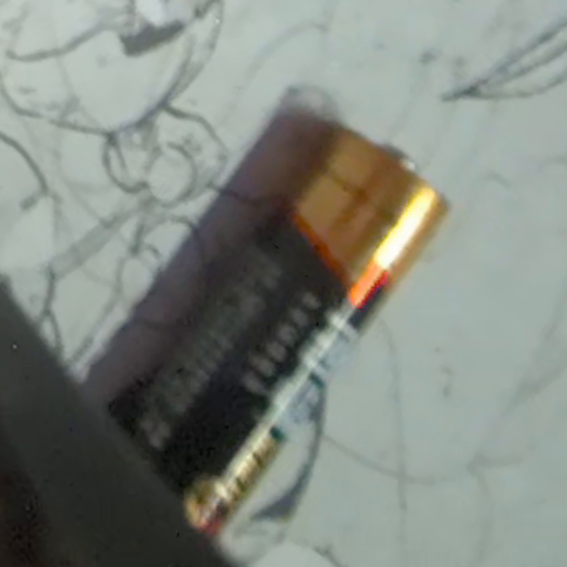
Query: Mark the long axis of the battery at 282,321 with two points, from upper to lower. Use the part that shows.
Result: 401,157 and 160,487
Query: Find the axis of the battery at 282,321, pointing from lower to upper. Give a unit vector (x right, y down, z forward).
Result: (0.63, -0.78, 0.02)
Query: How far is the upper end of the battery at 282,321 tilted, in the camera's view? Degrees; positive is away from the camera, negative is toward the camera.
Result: 0
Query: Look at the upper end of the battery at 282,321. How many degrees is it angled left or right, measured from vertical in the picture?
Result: 36 deg right.
